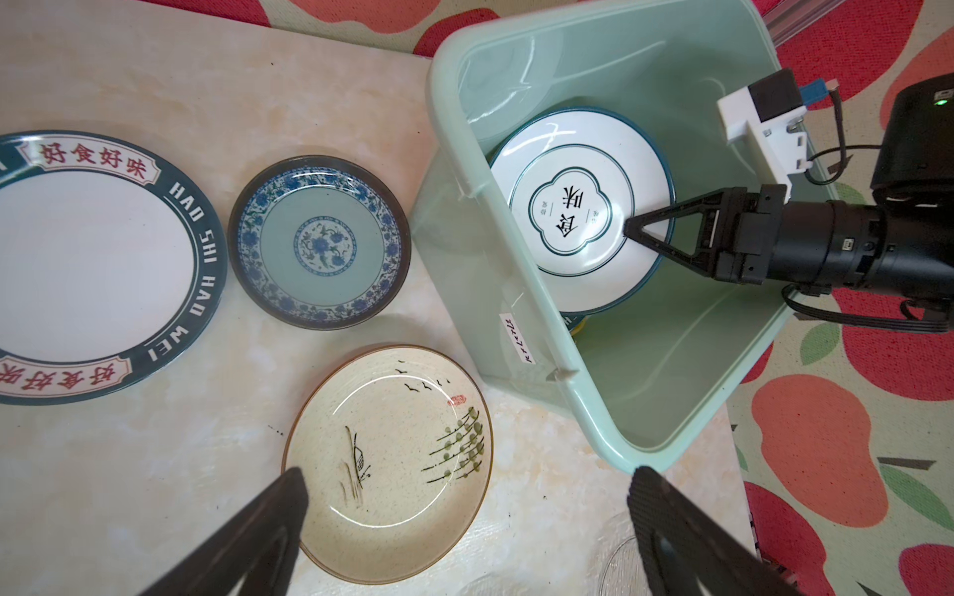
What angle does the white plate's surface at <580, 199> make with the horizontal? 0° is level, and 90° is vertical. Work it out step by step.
Normal (right, down, forward): (0.03, 0.20, -0.98)
Up: (0.40, -0.14, -0.90)
Result: 29°.

